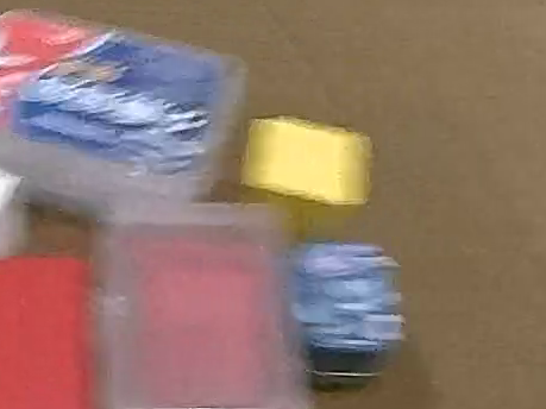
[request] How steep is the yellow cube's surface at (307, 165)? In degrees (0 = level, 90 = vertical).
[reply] 4°.
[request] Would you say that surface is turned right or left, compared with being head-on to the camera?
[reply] Right.
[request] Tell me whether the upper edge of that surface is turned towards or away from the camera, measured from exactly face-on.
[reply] Away.
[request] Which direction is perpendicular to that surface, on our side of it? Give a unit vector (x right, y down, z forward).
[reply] (0.26, -0.57, -0.78)
